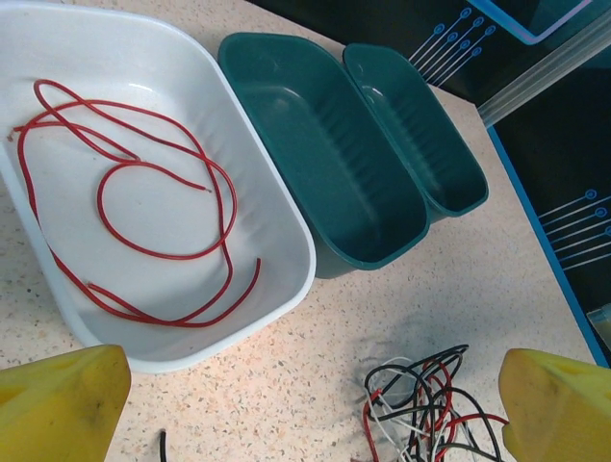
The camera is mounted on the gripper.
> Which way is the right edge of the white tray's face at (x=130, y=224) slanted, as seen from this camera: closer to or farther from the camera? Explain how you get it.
Normal (right, down, forward): (0.55, -0.41, -0.73)
Result: Farther from the camera
